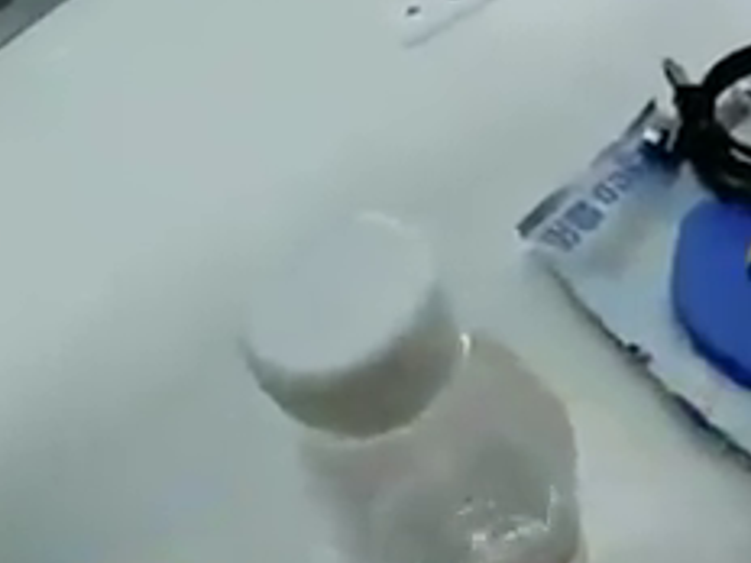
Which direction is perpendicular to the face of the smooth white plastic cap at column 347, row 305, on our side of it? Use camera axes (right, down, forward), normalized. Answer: x=-0.24, y=-0.57, z=-0.79
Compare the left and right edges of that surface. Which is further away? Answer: Left.
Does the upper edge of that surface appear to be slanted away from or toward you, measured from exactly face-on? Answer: Away.
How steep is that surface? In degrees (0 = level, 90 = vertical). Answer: 5 degrees.
